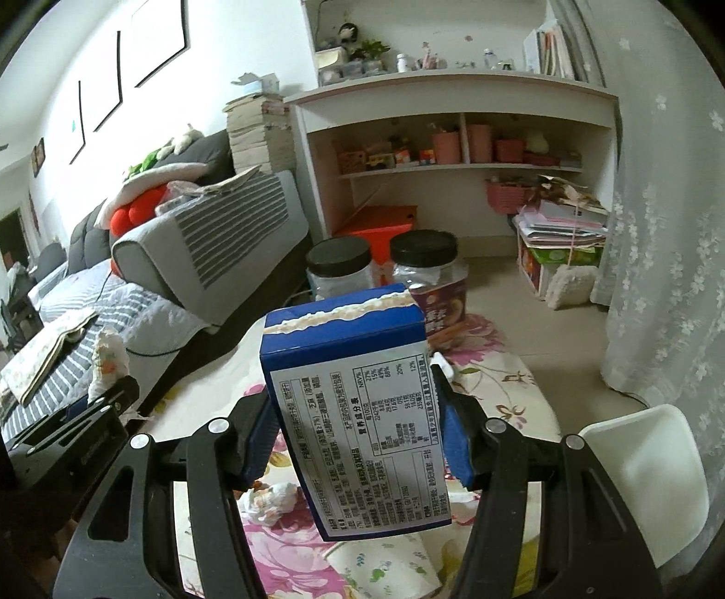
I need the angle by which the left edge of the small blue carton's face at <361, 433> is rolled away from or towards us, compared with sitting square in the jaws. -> 0°
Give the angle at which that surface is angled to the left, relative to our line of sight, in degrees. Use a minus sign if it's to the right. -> 0
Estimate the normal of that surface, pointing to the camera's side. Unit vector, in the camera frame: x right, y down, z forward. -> [0.00, 0.00, -1.00]
